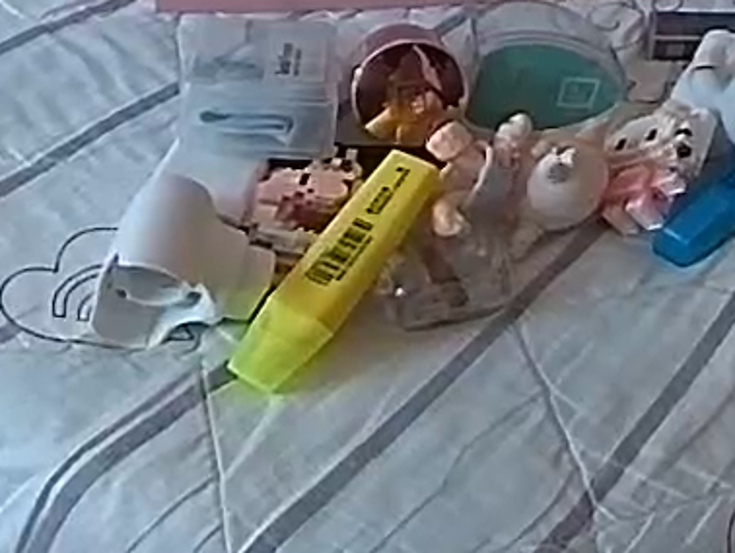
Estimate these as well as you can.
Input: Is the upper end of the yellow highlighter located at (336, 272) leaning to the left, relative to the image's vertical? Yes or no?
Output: No
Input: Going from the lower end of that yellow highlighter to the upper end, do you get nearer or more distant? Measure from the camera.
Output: More distant
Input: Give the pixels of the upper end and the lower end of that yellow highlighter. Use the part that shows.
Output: (420, 155) and (247, 385)
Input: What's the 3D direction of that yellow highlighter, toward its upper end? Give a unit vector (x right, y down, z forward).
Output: (0.53, -0.82, 0.24)
